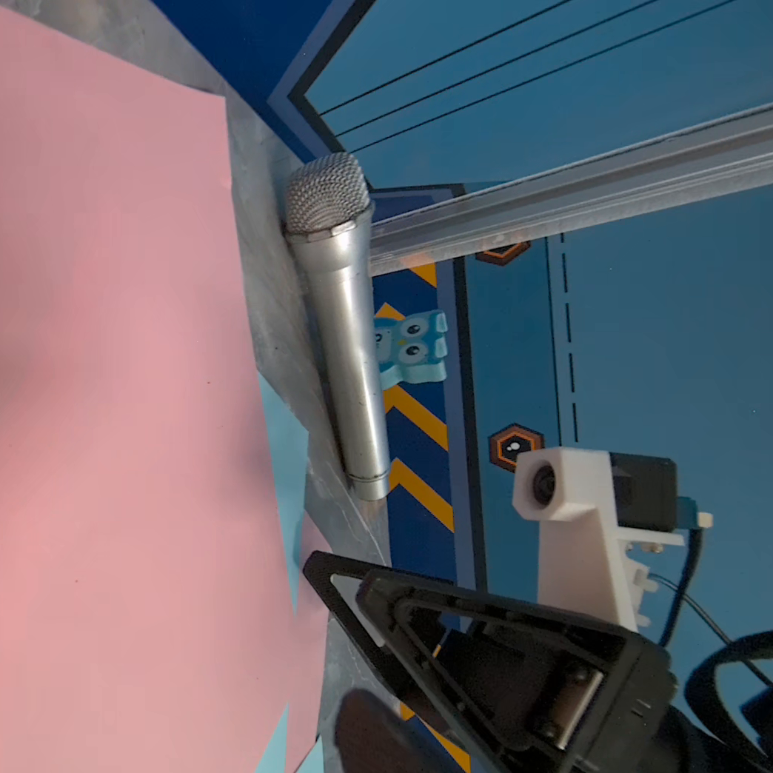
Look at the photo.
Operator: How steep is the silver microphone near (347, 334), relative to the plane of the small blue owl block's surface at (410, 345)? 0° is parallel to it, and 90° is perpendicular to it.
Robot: 70°
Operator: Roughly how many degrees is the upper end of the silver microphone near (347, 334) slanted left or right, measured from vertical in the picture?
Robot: 8° left
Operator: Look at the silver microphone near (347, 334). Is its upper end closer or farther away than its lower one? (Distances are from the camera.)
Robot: Closer
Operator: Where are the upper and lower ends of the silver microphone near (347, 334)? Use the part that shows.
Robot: (321, 158) and (371, 500)
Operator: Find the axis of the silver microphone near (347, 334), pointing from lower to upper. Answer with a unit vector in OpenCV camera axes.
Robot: [-0.10, -0.83, -0.55]
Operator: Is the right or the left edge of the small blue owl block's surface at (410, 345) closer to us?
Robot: Right
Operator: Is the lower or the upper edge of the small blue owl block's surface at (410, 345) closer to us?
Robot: Lower
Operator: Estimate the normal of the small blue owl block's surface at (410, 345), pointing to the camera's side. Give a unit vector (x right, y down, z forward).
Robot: [-0.19, -0.59, -0.78]
